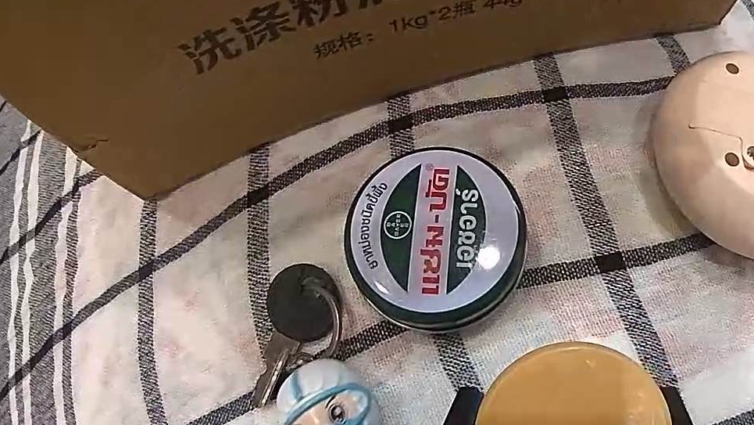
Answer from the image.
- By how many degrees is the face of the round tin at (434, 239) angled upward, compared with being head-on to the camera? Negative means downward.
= 17
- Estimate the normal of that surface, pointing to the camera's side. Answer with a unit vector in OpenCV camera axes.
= x=-0.22, y=-0.34, z=-0.91
